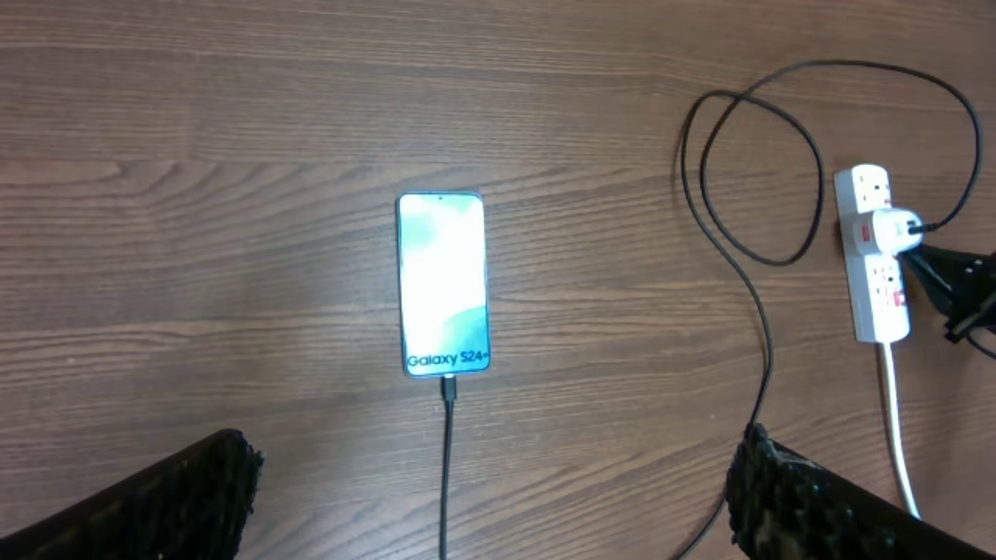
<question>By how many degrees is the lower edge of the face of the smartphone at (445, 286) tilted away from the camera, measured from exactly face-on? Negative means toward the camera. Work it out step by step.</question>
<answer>Normal (right, down, forward): x=0.27, y=-0.08, z=-0.96
Result: -4</answer>
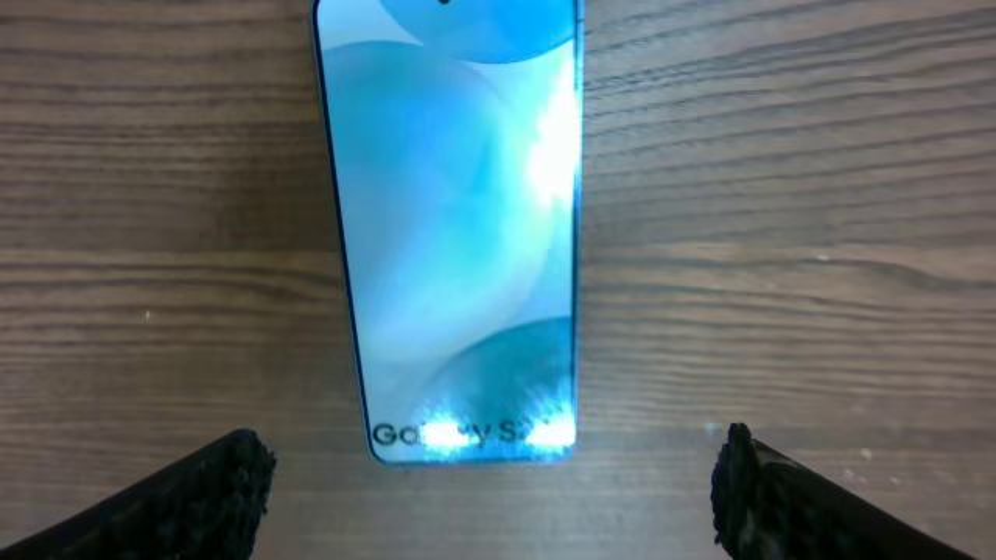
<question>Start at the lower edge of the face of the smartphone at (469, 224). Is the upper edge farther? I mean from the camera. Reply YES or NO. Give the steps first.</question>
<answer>Normal (right, down, forward): x=-0.01, y=0.30, z=-0.95
Result: NO</answer>
